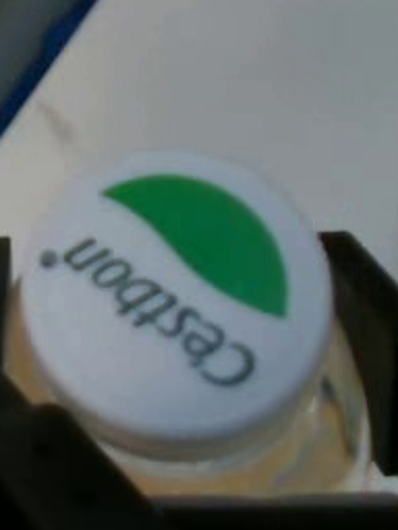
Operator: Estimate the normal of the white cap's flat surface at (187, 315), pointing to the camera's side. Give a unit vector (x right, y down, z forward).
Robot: [-0.01, -0.52, -0.86]
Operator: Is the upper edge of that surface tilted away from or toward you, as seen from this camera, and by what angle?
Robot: away from me by 29 deg
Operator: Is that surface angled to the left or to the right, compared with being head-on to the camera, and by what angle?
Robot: to the left by 1 deg
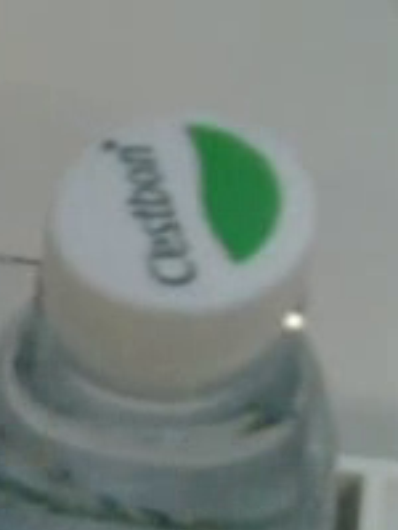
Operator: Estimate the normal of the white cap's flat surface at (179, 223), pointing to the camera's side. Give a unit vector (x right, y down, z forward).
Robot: [0.02, -0.56, -0.83]
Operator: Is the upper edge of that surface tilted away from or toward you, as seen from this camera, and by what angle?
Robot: away from me by 35 deg
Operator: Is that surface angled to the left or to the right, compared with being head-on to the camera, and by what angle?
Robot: 0 deg
